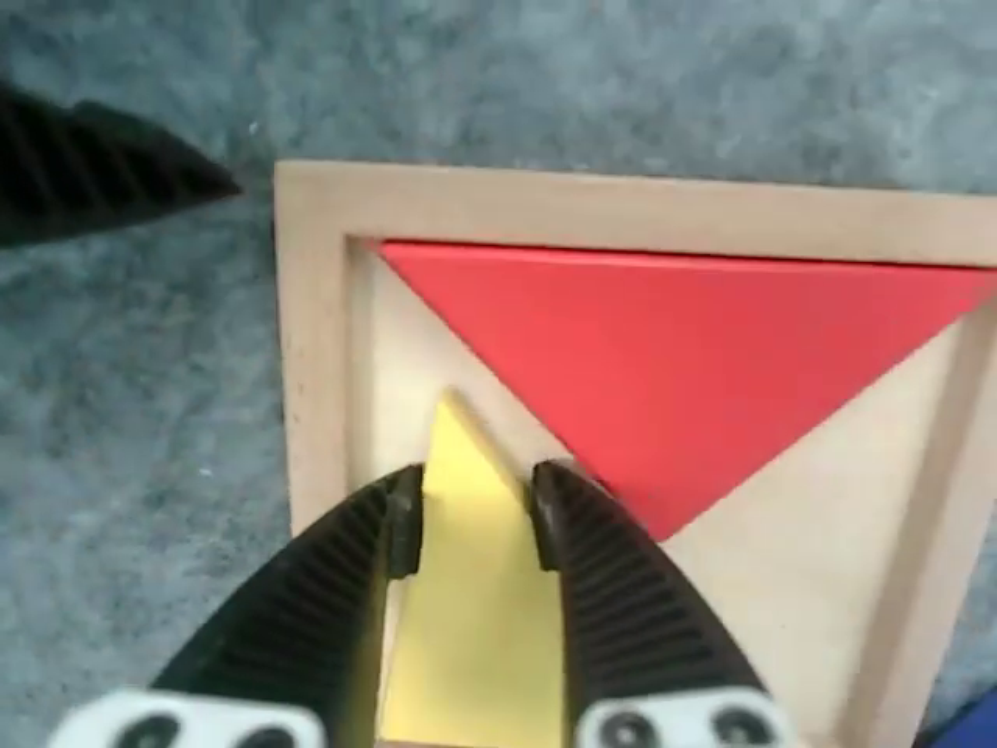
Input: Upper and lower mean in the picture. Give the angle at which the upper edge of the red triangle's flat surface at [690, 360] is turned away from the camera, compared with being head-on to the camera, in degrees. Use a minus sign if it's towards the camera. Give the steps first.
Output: Normal (right, down, forward): x=0.04, y=0.37, z=-0.93
Result: -21
